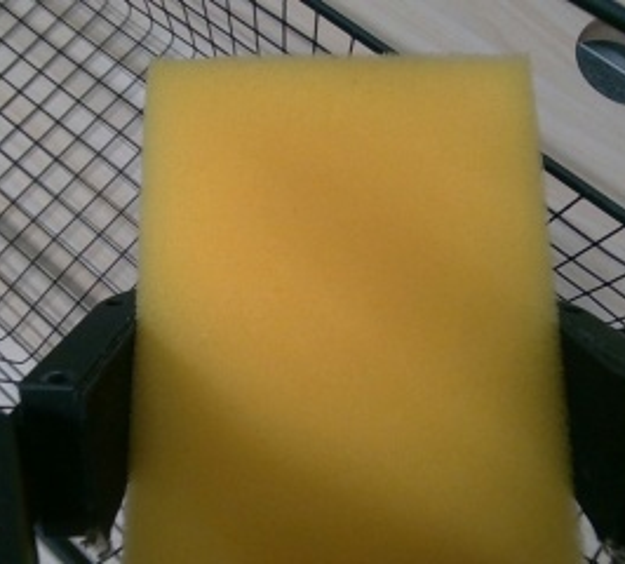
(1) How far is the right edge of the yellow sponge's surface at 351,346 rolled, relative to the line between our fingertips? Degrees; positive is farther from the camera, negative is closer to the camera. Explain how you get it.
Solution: Normal (right, down, forward): x=0.05, y=-0.17, z=-0.98
Line between the fingertips: x=1.00, y=0.01, z=0.06
Result: -1
